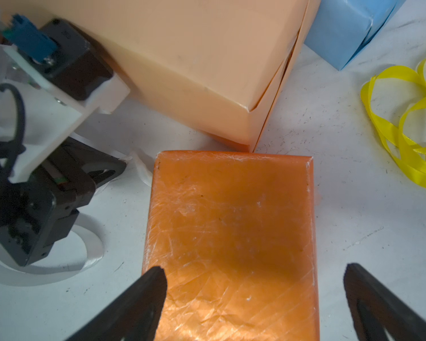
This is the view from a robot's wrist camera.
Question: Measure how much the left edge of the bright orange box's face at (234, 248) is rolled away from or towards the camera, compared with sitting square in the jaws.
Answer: 0°

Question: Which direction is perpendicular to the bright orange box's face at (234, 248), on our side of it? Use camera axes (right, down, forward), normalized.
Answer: [-0.20, -0.20, -0.96]

